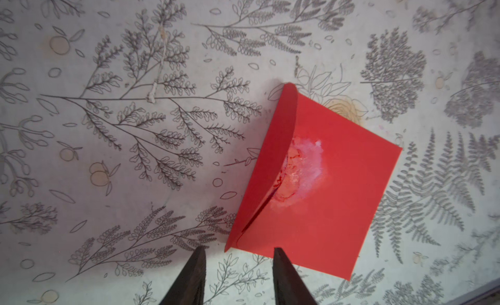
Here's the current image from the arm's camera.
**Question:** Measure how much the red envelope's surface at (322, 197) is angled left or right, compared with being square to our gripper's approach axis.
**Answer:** 12° right

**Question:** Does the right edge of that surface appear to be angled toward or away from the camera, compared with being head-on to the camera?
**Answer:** away

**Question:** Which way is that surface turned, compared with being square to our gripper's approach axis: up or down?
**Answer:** up

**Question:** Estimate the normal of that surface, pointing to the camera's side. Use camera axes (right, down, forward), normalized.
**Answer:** (0.23, 0.11, -0.97)

